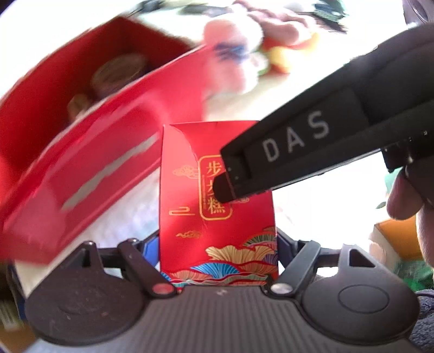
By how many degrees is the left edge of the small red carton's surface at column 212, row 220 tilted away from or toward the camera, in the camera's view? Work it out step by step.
Normal (right, down, forward): x=-0.01, y=-0.30, z=-0.95
Result: Away by 2°.
